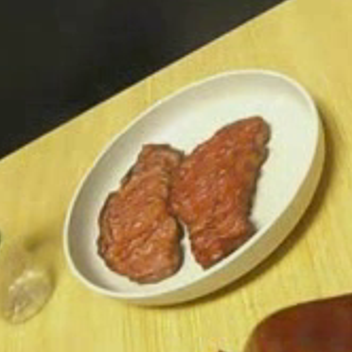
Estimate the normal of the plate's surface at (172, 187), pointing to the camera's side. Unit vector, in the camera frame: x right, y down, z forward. (-0.57, -0.57, -0.59)
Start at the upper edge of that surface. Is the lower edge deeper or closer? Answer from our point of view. Closer.
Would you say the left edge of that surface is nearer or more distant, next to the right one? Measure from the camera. More distant.
